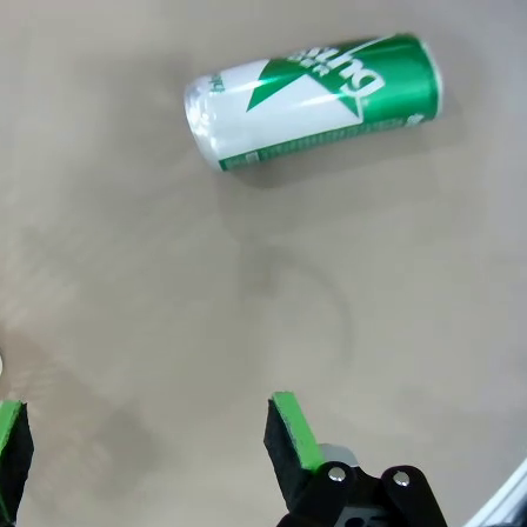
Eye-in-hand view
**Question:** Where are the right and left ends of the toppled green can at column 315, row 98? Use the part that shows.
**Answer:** column 439, row 73 and column 192, row 133

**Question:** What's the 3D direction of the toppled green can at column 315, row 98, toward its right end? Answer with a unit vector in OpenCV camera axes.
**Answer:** (0.97, -0.23, -0.09)

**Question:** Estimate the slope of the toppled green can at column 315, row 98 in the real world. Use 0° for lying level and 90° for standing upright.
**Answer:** 3°

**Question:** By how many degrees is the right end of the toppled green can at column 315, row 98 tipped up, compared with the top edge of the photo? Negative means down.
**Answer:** 14

